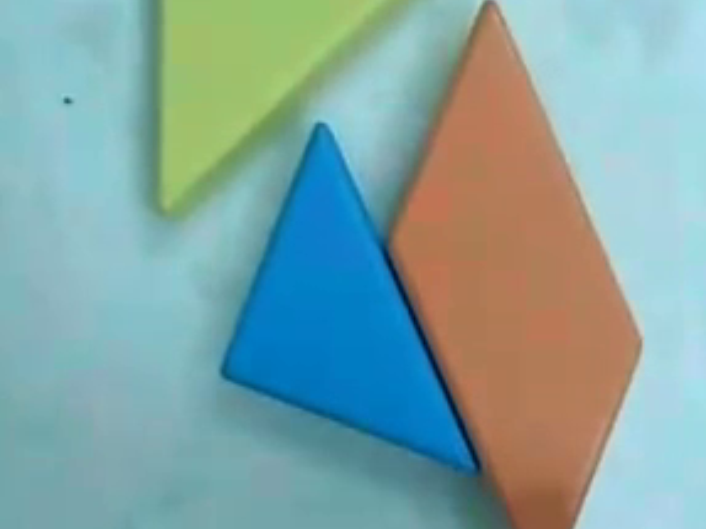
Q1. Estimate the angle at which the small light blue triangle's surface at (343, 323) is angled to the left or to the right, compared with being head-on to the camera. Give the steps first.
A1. Normal (right, down, forward): (-0.16, -0.12, -0.98)
Result: to the left by 10 deg

